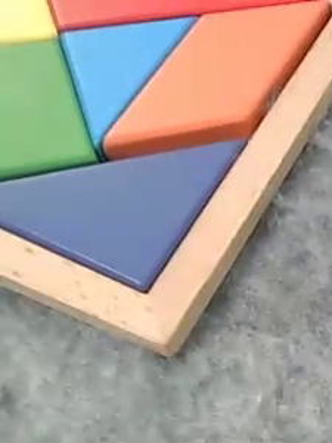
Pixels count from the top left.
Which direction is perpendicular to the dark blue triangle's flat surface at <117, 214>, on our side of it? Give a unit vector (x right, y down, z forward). (-0.14, -0.50, -0.85)
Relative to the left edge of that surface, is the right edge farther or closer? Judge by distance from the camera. Closer.
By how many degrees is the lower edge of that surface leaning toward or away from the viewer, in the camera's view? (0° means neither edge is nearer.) Toward the viewer by 31°.
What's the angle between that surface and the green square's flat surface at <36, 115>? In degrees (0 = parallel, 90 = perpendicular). 1°.
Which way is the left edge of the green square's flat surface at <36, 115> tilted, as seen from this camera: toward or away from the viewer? Away from the viewer.
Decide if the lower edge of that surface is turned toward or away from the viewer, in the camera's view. Toward the viewer.
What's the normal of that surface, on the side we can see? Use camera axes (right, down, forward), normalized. (-0.14, -0.49, -0.86)
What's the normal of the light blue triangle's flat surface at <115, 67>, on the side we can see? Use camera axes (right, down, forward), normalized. (-0.13, -0.50, -0.85)
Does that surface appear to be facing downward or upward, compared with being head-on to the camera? Upward.
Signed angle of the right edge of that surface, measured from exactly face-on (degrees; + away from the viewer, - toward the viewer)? -11
